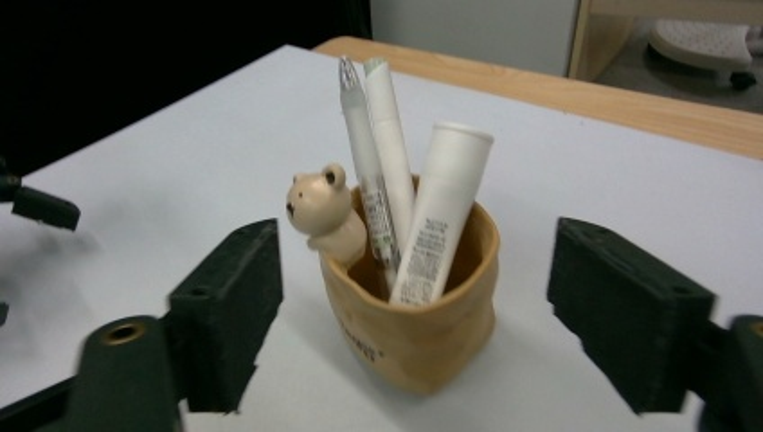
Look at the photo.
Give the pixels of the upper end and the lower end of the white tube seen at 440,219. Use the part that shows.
466,127 and 414,310
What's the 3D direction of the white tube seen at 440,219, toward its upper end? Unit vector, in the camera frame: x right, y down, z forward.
(0.26, -0.96, -0.07)
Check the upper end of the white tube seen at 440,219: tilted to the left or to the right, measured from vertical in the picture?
To the right
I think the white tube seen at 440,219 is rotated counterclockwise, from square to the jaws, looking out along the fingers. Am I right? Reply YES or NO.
NO
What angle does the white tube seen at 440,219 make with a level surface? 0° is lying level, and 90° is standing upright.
43 deg
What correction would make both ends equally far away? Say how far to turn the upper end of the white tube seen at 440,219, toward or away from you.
Turn it 2 deg away from me
